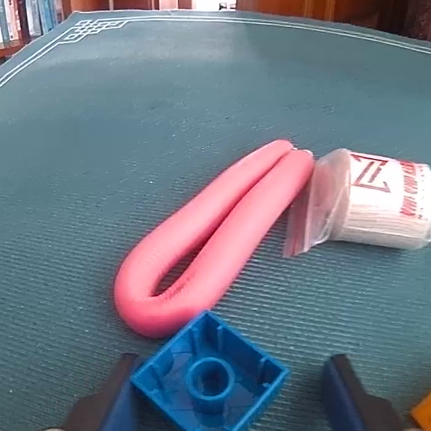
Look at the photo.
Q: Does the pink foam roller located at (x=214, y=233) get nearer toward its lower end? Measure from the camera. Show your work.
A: Ends: lower (x=127, y=324); upper (x=303, y=145)
Axis, upper to lower (right, down, forward): x=-0.62, y=0.61, z=-0.49
Result: yes
